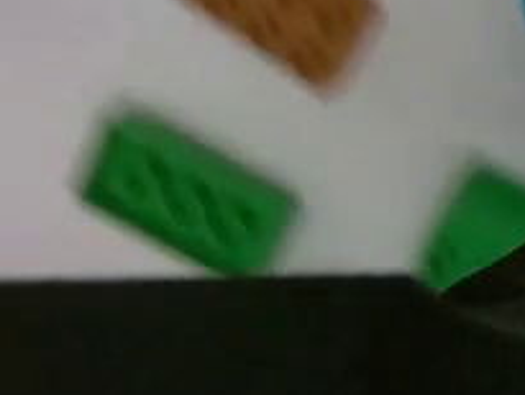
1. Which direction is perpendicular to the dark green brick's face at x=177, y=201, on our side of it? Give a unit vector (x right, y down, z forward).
(-0.54, 0.35, -0.77)
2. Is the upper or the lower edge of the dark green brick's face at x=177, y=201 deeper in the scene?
lower
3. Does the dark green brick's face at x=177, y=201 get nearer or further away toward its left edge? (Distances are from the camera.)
further away
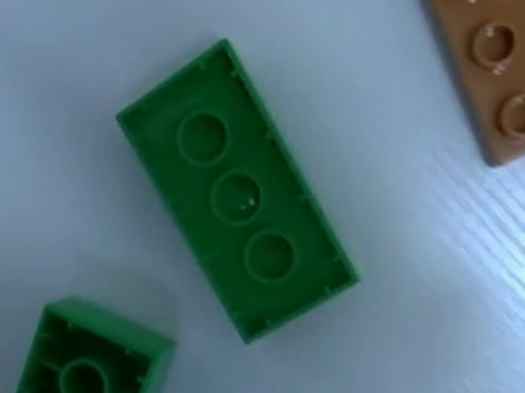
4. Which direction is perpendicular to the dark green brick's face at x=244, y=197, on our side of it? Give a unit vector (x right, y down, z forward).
(-0.12, -0.04, -0.99)
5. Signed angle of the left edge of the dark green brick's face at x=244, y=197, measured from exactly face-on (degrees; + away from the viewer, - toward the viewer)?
8
